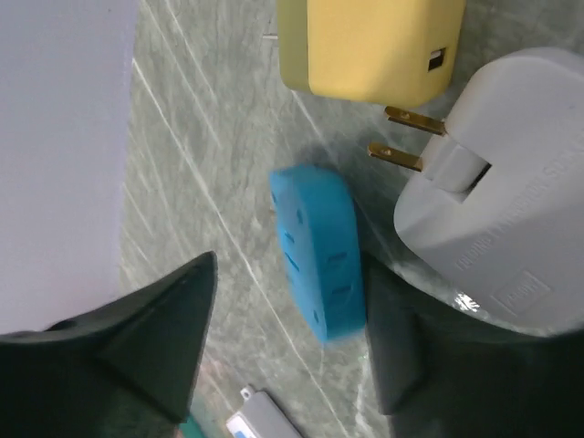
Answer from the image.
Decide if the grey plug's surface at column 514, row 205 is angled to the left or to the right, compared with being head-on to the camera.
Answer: Left.
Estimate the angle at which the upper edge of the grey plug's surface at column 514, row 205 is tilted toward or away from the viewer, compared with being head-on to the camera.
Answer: Toward by 24 deg.
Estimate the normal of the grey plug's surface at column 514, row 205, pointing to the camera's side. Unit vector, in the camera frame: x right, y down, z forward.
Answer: [-0.70, 0.41, -0.58]
